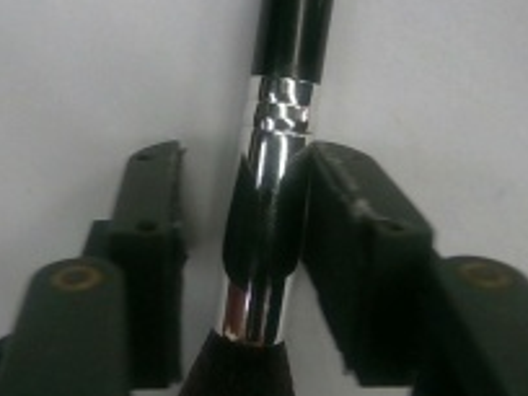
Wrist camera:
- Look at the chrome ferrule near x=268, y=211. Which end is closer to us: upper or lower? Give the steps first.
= Ends: upper x=289, y=78; lower x=246, y=343
Axis, lower to upper (right, down, forward): x=0.15, y=-0.98, z=-0.11
Result: Upper
